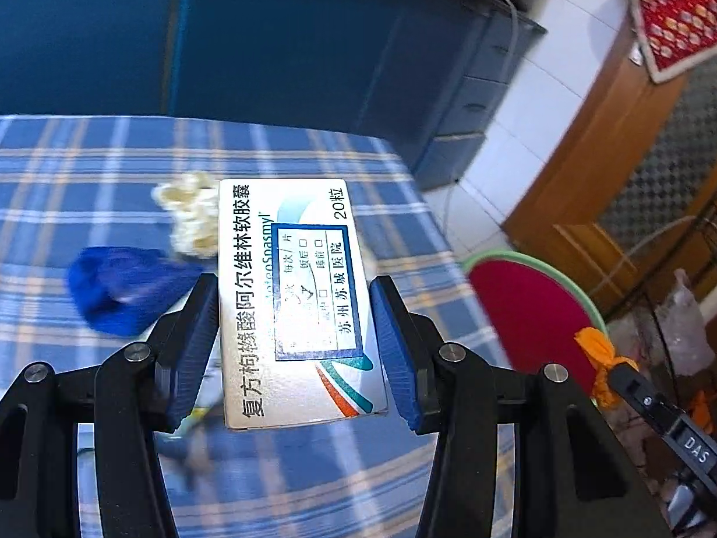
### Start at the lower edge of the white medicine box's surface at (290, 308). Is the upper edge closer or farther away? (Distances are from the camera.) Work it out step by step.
Normal (right, down, forward): (0.30, -0.33, -0.89)
Result: Farther away

